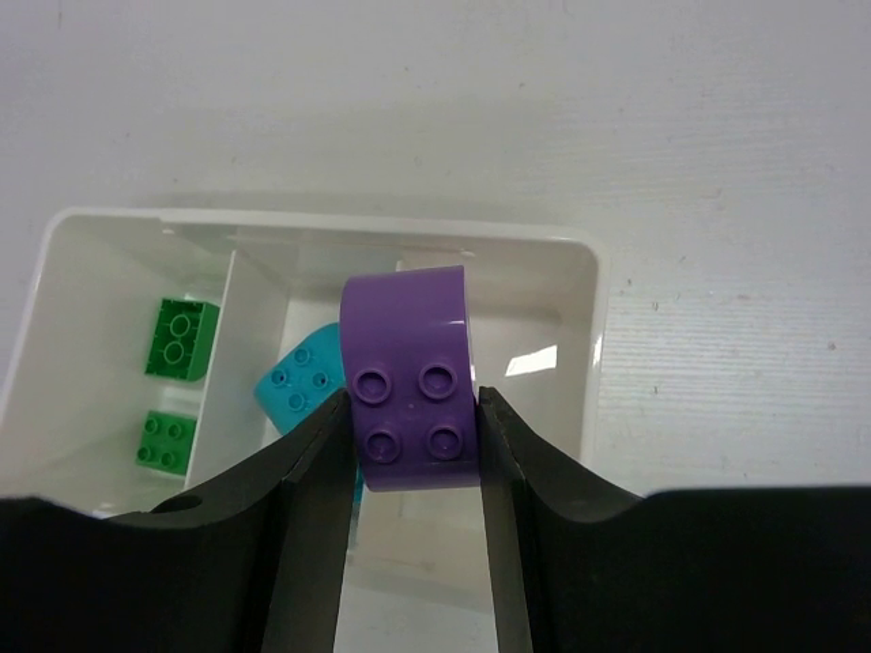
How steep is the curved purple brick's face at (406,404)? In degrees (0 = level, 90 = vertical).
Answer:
31°
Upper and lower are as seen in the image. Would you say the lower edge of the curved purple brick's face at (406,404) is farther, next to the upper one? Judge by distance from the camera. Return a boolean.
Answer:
true
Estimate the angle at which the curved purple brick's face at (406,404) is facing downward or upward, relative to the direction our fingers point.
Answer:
32° upward
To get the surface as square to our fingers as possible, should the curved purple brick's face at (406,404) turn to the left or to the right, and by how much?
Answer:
turn it 2° to the right
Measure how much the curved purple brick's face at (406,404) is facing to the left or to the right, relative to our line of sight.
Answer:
5° to the left
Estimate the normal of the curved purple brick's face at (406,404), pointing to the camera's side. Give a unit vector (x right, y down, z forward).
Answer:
[-0.03, 0.30, -0.95]
